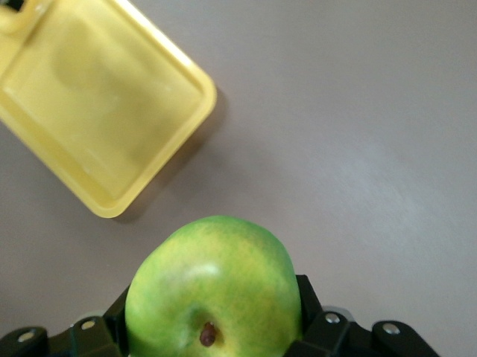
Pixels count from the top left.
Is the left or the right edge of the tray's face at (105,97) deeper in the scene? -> The left edge
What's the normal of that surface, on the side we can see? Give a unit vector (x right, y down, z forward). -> (-0.17, 0.09, -0.98)
